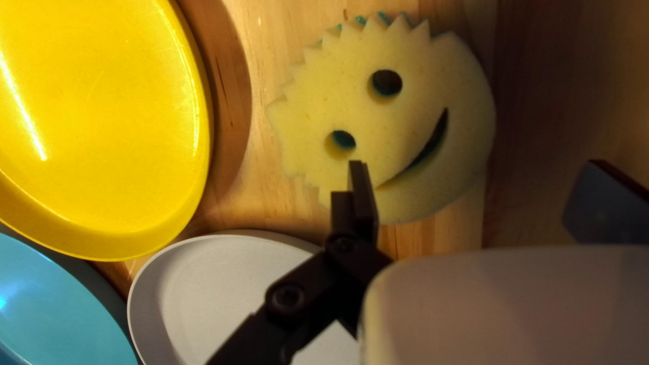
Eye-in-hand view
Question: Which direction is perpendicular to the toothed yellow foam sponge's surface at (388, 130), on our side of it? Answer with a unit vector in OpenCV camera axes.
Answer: (-0.22, 0.41, -0.88)

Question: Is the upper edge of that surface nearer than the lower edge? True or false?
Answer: True.

